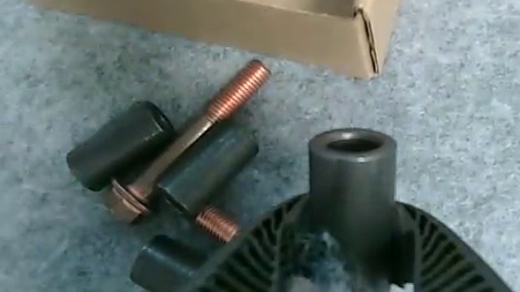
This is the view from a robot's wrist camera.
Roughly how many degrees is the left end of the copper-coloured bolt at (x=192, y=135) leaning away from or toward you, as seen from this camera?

Toward me by 3 deg.

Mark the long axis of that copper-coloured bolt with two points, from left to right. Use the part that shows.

(x=112, y=213) and (x=264, y=64)

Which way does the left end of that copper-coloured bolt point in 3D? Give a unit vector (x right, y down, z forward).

x=-0.68, y=0.73, z=-0.12

